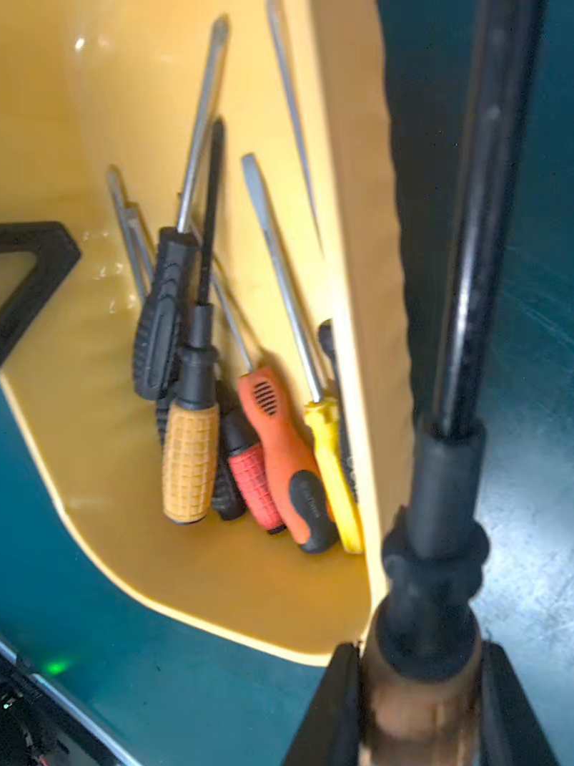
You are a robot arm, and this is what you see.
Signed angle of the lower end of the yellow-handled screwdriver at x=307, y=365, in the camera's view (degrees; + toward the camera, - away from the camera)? 0
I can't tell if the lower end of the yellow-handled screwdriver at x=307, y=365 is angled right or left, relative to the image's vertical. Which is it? right
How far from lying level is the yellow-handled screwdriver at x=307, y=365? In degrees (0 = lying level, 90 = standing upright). 2°
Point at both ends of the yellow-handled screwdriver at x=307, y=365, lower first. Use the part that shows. x=357, y=554 and x=251, y=153
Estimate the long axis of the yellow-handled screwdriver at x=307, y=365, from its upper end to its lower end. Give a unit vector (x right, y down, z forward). (0.27, 0.96, 0.02)
